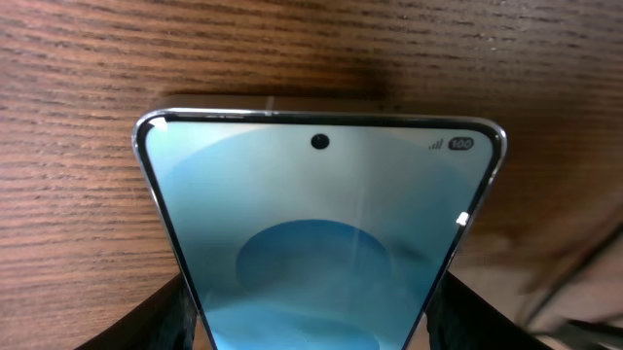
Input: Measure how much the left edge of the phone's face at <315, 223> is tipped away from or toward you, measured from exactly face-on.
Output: toward by 3°
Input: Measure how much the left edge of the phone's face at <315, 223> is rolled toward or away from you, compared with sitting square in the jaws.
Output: toward by 2°
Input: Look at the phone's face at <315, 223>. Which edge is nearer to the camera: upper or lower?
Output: upper
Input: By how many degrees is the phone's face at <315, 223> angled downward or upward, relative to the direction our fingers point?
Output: down by 10°
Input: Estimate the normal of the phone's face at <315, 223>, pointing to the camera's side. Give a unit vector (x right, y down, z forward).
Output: x=0.02, y=0.59, z=-0.81
